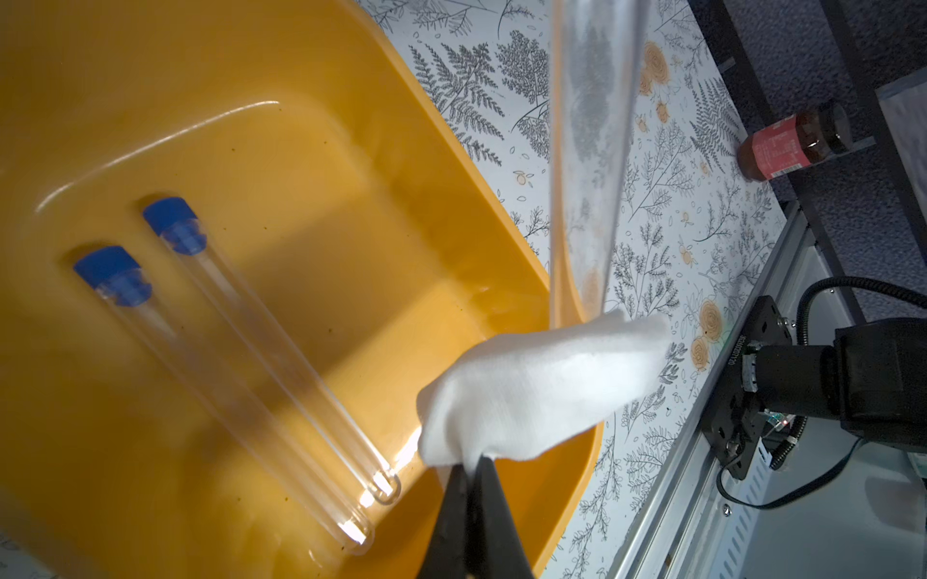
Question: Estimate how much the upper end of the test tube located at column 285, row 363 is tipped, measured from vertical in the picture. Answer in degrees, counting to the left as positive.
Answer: 39

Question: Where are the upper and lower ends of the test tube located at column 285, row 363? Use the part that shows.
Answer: column 155, row 201 and column 396, row 499

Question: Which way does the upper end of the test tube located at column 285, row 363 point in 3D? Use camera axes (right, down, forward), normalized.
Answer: (-0.56, -0.81, -0.18)

